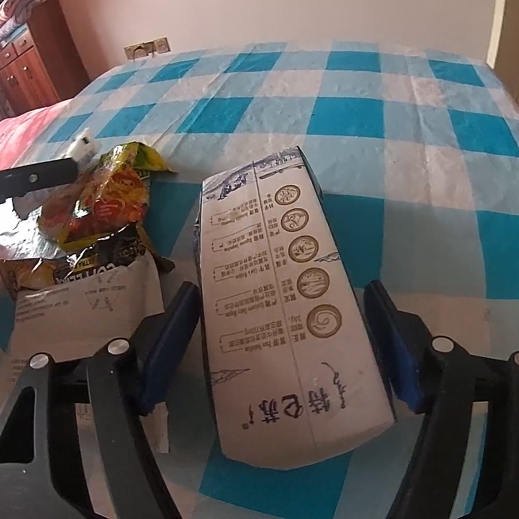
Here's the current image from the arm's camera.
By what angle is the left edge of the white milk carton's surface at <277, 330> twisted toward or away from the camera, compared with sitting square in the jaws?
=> away by 15 degrees
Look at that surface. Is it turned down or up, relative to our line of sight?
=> up
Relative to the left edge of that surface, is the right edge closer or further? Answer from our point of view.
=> closer
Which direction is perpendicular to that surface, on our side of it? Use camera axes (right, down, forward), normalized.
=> x=-0.33, y=-0.47, z=-0.82
